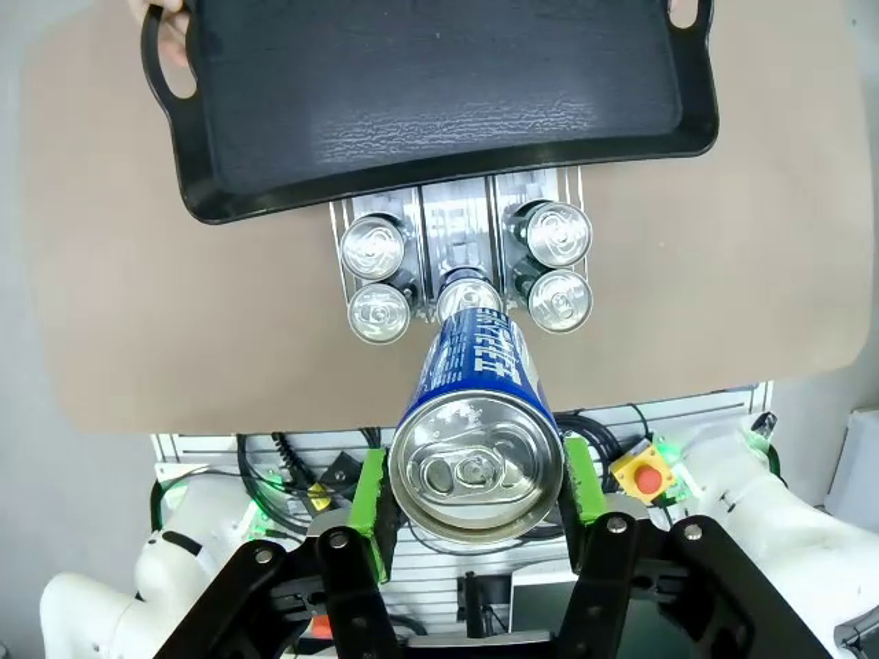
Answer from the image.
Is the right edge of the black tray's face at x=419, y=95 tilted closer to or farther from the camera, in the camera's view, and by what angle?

Closer by 2 degrees

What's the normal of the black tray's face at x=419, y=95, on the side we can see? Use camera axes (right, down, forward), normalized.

[0.00, 0.30, -0.95]

